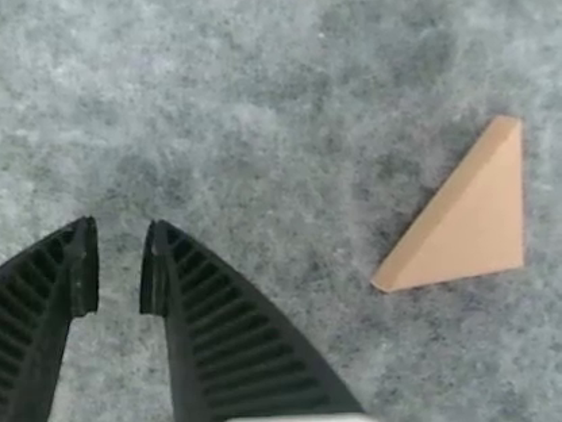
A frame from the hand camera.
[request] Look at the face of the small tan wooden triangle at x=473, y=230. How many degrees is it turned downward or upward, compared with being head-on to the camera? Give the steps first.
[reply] Normal (right, down, forward): (0.34, 0.22, -0.91)
Result: 17 deg downward.
